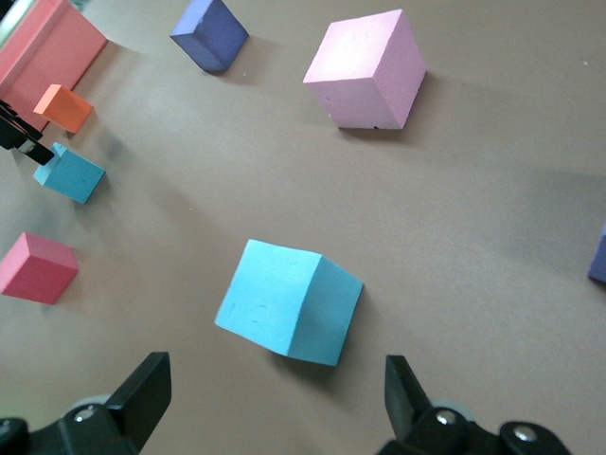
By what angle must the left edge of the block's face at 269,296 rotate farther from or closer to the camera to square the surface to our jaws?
Turn it closer to the camera by 31°
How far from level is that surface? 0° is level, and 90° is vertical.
1°
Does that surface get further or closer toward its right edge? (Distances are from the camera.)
Closer
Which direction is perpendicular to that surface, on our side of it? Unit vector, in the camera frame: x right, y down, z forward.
x=-0.52, y=-0.38, z=-0.76
